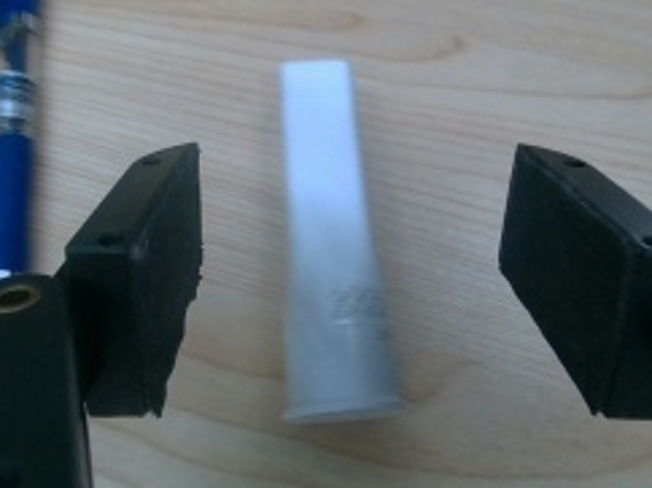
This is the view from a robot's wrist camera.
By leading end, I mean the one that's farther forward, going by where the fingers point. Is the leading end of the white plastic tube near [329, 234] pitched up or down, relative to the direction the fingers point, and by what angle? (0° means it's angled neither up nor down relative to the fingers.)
43° up.
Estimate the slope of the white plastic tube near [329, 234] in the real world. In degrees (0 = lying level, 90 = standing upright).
3°.
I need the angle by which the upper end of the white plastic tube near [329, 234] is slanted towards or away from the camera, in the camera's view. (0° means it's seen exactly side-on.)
24° away from the camera.
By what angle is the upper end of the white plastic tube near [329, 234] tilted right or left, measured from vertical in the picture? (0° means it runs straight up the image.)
5° left.
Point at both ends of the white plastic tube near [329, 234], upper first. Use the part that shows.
[314, 60] and [344, 420]
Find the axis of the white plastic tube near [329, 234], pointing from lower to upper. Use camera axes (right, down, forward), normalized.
[-0.07, -0.93, 0.36]
